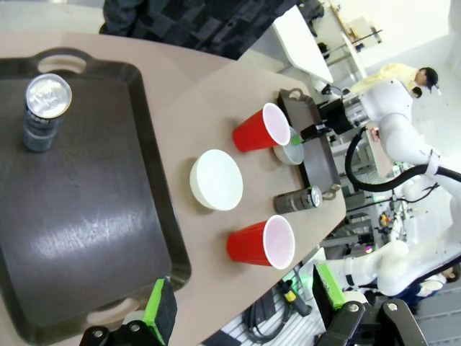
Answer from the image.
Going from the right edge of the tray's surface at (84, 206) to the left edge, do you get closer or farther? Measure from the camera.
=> closer
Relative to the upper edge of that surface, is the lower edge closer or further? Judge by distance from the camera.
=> closer
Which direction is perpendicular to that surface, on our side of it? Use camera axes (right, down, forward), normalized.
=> [0.71, -0.24, -0.66]
